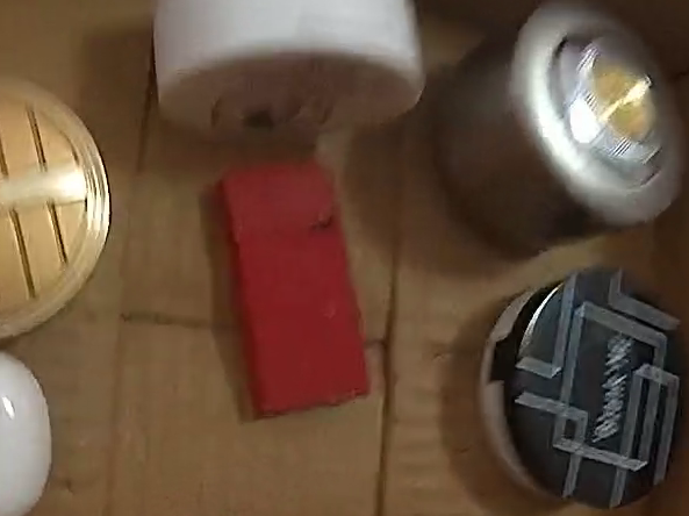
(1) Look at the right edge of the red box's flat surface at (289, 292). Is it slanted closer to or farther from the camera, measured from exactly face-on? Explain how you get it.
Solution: Normal (right, down, forward): [0.40, -0.17, -0.90]
Result: farther
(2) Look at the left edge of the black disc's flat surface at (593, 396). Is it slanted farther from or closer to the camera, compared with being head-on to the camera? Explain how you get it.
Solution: Normal (right, down, forward): [0.32, -0.19, -0.93]
Result: closer
